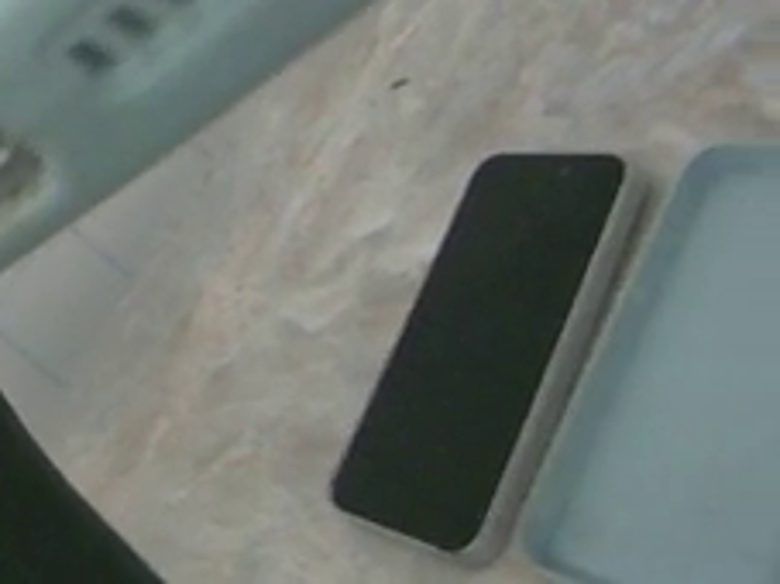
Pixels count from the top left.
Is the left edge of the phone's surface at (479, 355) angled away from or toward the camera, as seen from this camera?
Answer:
away
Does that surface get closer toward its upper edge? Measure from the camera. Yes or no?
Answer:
no
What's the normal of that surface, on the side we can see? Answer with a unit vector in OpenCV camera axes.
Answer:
(-0.65, -0.52, -0.55)
